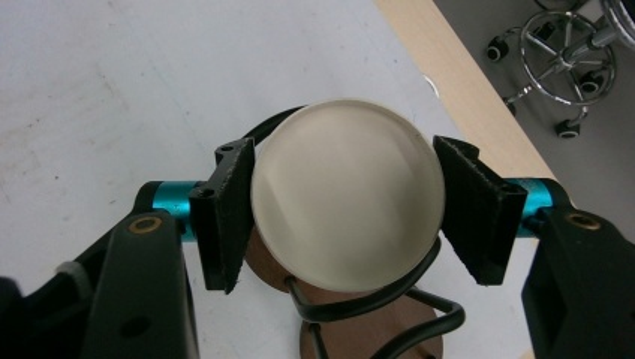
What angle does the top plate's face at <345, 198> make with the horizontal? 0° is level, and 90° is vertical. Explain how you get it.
Normal (right, down, forward): [-0.02, -0.06, -1.00]
Up: [0.13, -0.19, -0.97]
Result: 12 degrees.

